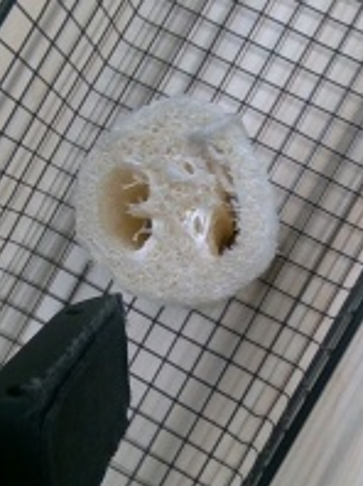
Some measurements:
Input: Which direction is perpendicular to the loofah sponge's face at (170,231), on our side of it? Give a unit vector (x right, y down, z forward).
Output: x=-0.30, y=0.12, z=-0.95
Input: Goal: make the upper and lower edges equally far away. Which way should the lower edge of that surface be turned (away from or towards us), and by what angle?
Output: Turn it towards us by 6°.
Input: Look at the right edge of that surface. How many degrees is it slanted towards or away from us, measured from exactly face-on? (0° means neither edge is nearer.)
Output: Towards by 19°.
